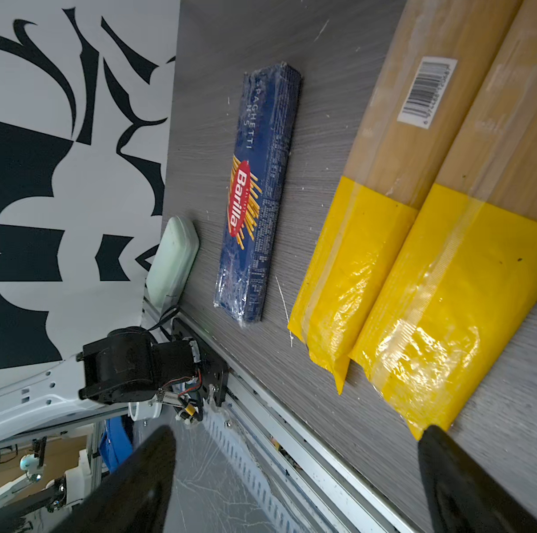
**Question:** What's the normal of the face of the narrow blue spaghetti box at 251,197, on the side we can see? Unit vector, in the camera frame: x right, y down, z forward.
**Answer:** x=-0.67, y=0.01, z=-0.74

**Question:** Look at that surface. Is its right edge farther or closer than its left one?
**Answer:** Closer.

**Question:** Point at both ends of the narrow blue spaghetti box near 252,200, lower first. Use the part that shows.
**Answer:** 233,323 and 274,59

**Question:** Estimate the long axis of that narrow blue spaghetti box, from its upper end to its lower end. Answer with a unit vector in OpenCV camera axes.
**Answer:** x=-0.17, y=0.97, z=0.17

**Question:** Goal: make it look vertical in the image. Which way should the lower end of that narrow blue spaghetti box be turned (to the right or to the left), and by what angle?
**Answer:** Turn it to the right by 9°.

